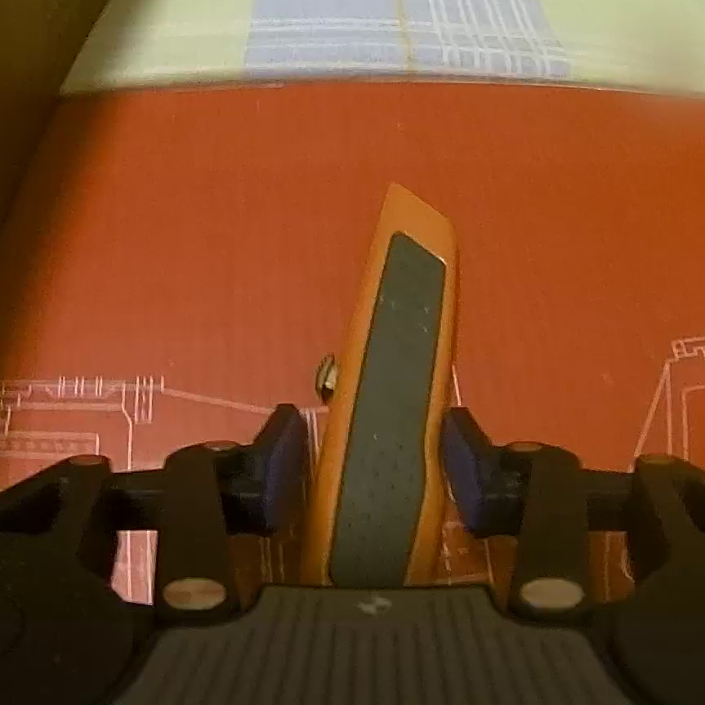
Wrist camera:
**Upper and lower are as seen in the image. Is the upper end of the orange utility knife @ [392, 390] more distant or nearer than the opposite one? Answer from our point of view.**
More distant

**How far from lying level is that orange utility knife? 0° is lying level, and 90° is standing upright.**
8 degrees

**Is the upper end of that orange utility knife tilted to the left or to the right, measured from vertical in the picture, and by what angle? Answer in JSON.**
{"direction": "right", "degrees": 7}

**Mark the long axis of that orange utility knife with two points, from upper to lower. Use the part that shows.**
[417, 186] and [365, 592]

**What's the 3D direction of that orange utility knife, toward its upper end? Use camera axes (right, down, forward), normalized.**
x=0.15, y=-0.84, z=0.52

